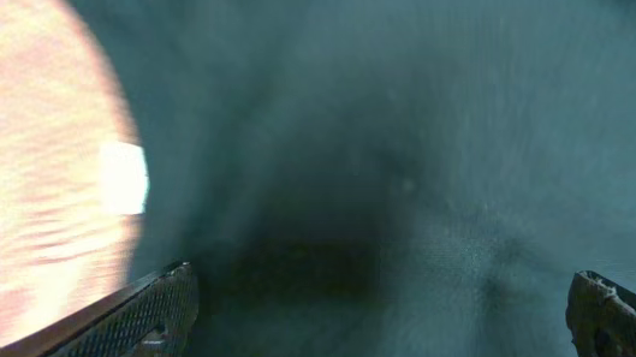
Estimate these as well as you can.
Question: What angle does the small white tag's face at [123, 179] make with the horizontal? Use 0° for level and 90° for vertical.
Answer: 0°

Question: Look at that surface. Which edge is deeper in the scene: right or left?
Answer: the left edge

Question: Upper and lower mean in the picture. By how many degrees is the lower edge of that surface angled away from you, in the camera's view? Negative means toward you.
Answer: -3

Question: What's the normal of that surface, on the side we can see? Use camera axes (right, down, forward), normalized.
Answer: [-0.16, -0.04, -0.99]

